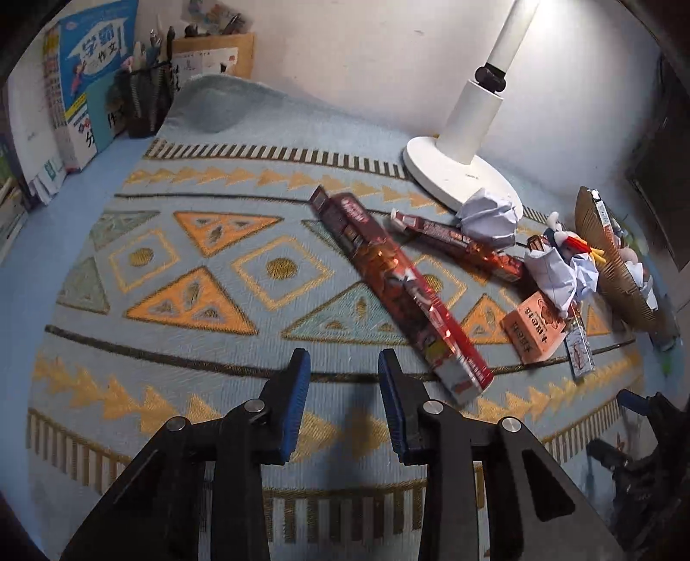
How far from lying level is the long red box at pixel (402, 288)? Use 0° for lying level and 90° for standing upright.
0 degrees

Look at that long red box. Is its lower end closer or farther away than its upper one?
closer

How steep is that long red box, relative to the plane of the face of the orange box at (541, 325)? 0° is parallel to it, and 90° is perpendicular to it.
1 degree

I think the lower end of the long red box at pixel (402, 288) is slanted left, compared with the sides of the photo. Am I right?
no

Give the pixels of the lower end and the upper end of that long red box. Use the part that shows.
(478, 395) and (319, 186)

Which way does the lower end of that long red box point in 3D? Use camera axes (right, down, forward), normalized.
x=0.52, y=0.76, z=-0.39

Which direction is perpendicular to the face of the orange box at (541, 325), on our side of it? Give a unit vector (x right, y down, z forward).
x=0.21, y=-0.54, z=-0.81

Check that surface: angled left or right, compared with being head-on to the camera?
right

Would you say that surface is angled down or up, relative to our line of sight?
up

